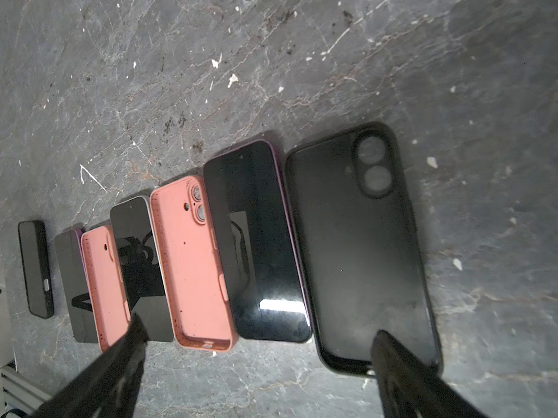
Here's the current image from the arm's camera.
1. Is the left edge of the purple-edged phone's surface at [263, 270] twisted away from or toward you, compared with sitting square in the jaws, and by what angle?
away by 29°
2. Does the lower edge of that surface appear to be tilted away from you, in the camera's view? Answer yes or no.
yes
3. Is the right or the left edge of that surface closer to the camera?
right
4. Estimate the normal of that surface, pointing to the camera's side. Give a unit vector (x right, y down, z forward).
(-0.41, 0.10, -0.91)
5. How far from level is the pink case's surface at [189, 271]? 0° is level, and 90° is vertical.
1°
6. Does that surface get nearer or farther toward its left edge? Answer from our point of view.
farther
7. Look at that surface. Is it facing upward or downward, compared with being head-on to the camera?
down
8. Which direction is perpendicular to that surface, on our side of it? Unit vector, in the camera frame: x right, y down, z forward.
(-0.39, 0.08, -0.92)
